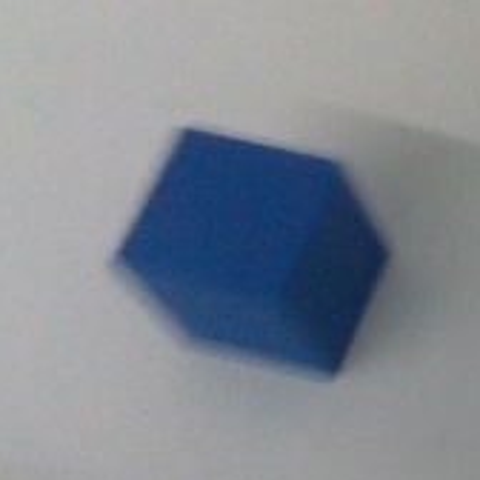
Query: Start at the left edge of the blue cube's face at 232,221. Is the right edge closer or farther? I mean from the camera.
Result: Closer.
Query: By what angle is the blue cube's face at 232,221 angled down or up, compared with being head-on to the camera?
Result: Up by 25°.
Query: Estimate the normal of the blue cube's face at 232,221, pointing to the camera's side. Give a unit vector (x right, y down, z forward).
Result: [-0.24, -0.40, -0.89]
